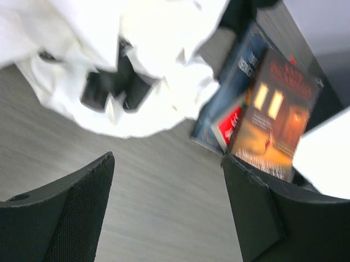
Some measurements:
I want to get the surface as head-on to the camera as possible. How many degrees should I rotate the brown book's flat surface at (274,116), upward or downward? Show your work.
Normal (right, down, forward): x=0.35, y=0.08, z=-0.93
Result: Turn it upward by 2°.
